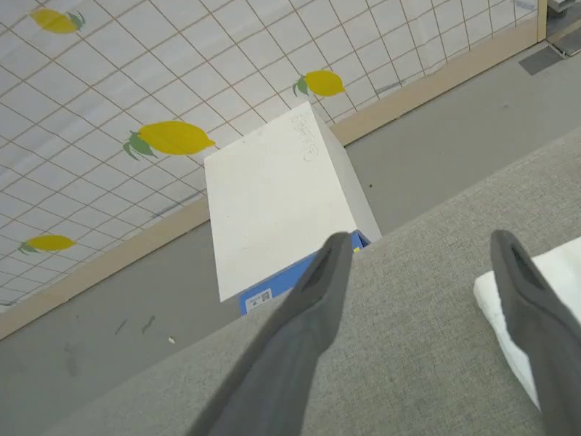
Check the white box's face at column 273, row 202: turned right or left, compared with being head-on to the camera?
Left

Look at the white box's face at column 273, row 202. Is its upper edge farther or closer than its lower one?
Farther

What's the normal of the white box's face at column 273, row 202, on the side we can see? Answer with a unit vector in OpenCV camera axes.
x=-0.54, y=-0.40, z=-0.74

